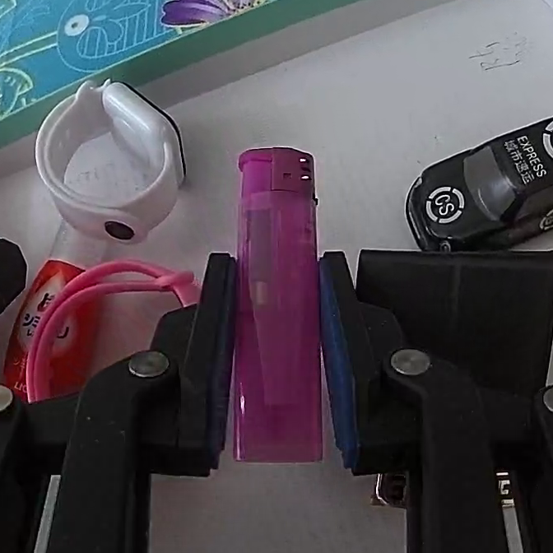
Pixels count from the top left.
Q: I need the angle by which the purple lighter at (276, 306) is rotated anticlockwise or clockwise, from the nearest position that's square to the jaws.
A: 0 degrees
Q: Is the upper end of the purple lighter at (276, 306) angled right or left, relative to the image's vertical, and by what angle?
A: 0 degrees
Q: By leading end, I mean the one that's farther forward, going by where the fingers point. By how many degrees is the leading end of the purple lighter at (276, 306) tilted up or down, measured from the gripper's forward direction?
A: 47 degrees up
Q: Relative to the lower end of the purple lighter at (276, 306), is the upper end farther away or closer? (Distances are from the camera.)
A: farther away
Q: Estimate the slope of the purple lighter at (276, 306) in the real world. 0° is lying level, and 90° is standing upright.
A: 4 degrees
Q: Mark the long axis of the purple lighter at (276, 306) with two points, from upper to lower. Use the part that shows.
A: (276, 148) and (275, 462)
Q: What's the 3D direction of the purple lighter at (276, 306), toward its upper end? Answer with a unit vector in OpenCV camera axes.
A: x=0.00, y=-0.97, z=0.22
